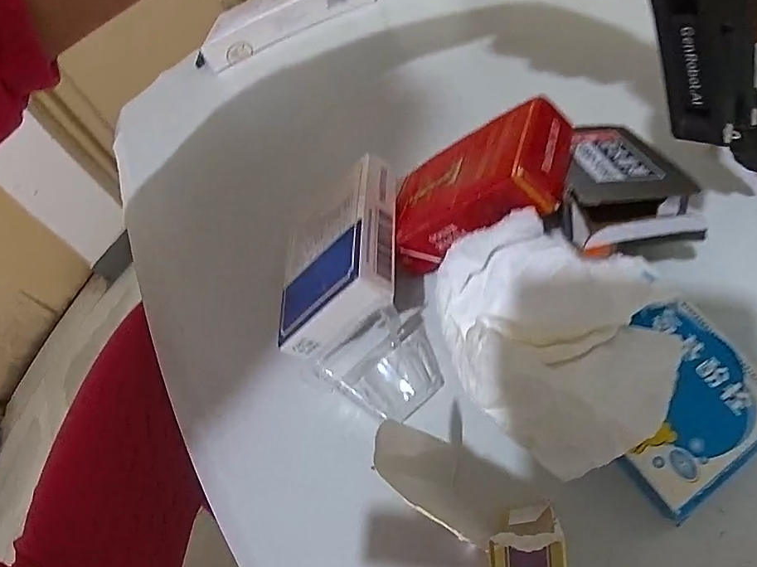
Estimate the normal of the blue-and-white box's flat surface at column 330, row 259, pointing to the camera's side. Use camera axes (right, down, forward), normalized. [-0.75, -0.41, -0.52]
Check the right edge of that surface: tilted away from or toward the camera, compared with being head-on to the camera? toward
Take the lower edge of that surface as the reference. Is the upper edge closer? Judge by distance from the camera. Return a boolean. false
